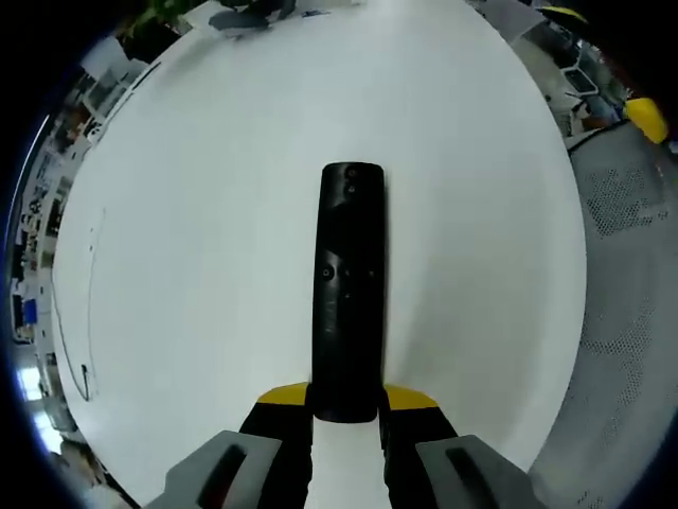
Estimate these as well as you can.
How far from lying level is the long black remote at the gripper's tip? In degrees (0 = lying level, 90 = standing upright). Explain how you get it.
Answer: Ends: upper x=354, y=162; lower x=345, y=422
Axis, lower to upper (right, down, forward): [0.04, -0.98, 0.20]
Up: [-0.10, -0.19, -0.98]
Result: 1°.
